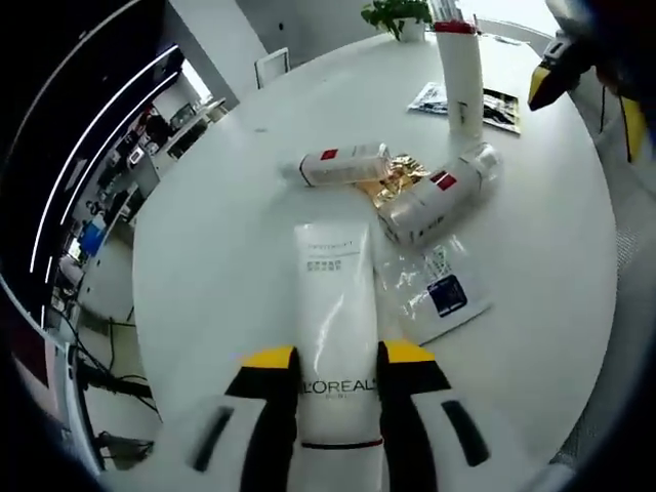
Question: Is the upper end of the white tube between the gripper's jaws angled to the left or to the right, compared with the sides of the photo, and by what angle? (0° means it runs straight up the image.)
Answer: 3° left

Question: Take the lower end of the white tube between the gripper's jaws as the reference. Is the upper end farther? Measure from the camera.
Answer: yep

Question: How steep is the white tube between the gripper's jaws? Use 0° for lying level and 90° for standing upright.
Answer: 4°

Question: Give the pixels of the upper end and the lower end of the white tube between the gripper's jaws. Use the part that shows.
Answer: column 332, row 223 and column 344, row 447

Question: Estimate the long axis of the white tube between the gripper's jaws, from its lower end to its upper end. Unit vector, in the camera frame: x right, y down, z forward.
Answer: [-0.03, -0.80, 0.60]

